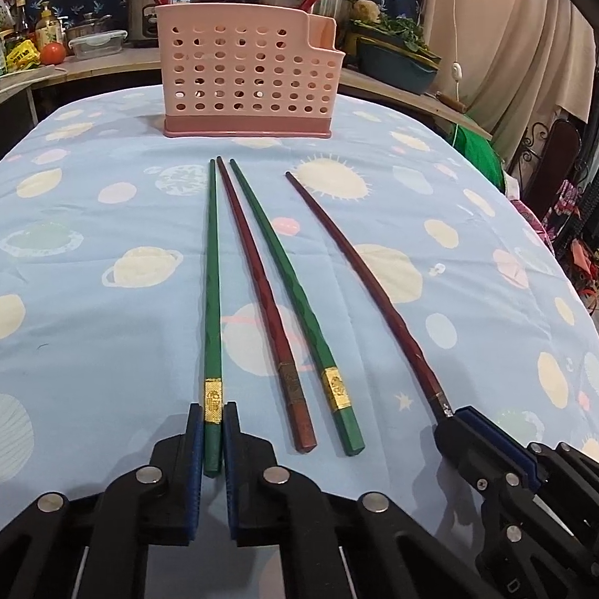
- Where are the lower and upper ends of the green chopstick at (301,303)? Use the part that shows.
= (357,453) and (230,159)
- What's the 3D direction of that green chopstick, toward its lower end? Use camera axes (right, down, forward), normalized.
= x=0.33, y=0.76, z=-0.56
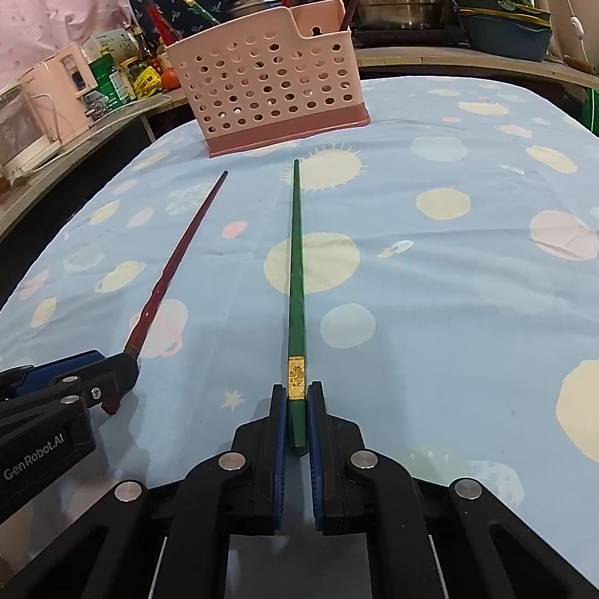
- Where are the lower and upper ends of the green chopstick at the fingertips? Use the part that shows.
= (297,455) and (296,159)
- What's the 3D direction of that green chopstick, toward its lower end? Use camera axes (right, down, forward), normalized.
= x=0.01, y=0.71, z=-0.70
